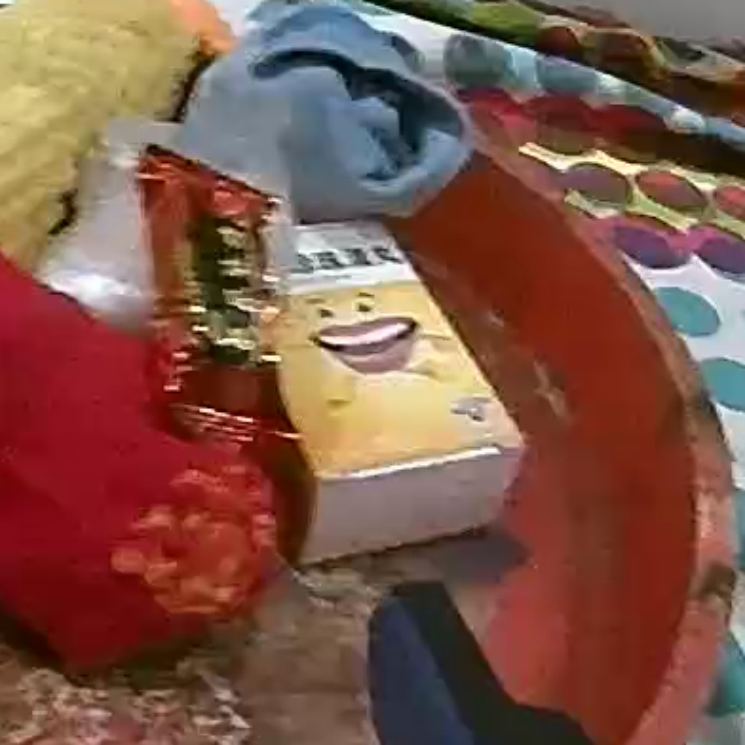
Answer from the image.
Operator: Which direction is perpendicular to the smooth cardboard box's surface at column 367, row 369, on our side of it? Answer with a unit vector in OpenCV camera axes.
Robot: [0.19, -0.73, -0.66]
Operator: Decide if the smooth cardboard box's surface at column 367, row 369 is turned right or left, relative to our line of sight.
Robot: right
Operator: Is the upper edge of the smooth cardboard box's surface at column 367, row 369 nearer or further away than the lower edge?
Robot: further away
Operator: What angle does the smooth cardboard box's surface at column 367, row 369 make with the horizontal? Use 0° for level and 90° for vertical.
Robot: 1°
